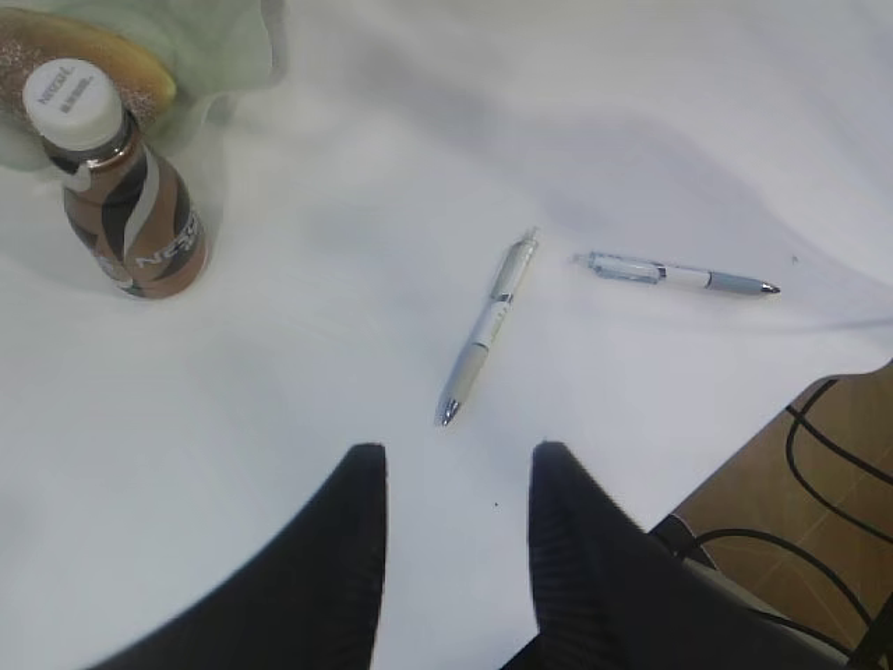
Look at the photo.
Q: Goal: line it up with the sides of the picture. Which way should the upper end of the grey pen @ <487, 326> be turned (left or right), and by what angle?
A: Turn it 25° left.
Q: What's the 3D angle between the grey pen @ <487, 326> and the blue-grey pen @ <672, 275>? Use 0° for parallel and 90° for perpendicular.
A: 70°.
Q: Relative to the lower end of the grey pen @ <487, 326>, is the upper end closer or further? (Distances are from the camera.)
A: Further.
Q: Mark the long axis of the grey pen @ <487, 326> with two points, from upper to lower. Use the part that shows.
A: <533, 228> and <442, 424>
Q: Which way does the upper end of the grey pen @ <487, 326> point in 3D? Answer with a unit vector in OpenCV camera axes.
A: (0.41, -0.85, 0.32)
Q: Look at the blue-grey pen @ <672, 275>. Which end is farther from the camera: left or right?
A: The right end.
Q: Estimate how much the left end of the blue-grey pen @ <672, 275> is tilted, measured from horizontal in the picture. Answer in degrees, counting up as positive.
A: 8
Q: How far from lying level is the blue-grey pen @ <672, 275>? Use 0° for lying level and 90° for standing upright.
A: 2°.
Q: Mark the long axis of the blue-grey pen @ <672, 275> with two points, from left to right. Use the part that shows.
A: <574, 261> and <779, 289>
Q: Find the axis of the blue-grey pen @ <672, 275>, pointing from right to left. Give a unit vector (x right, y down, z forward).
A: (-0.99, -0.12, -0.11)
